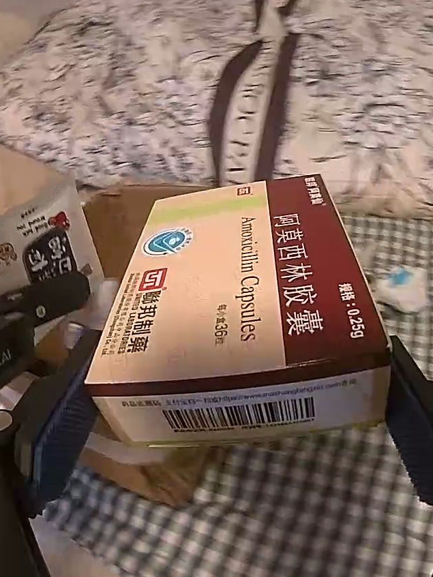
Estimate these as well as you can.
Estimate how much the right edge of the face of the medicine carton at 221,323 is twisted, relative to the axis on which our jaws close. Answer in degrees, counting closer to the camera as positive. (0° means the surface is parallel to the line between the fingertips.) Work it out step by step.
Normal (right, down, forward): [-0.21, -0.74, -0.63]
Line between the fingertips: [1.00, 0.01, -0.06]
Result: 10
